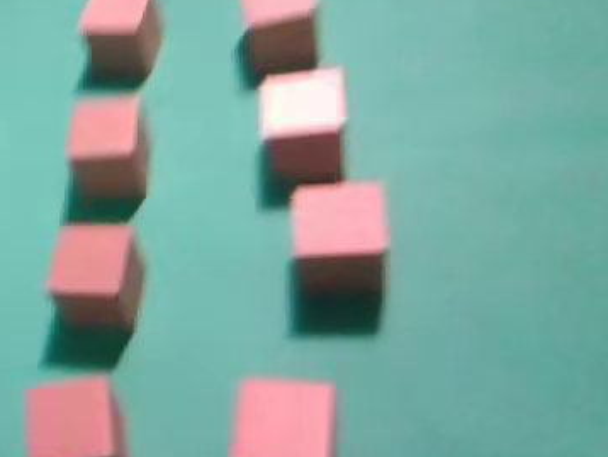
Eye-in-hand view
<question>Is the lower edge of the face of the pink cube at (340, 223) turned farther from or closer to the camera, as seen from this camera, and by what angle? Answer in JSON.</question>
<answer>{"direction": "closer", "degrees": 33}</answer>
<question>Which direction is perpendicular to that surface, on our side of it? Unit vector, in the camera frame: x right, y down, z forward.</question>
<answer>[-0.15, -0.53, -0.83]</answer>
